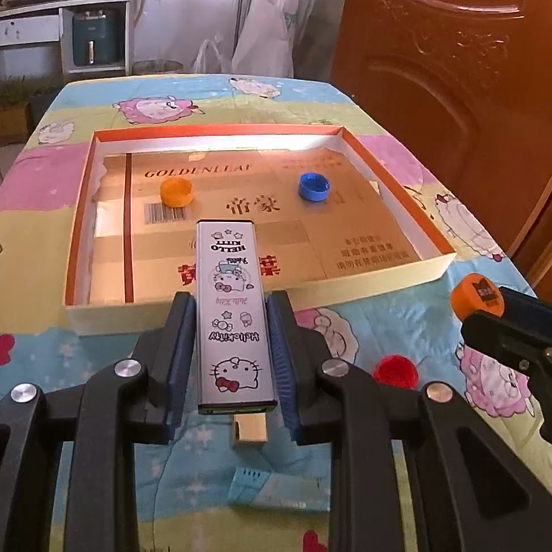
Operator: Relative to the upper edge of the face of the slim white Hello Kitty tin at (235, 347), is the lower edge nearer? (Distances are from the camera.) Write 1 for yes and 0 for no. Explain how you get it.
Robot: Normal (right, down, forward): [0.17, -0.44, -0.88]
Result: 1
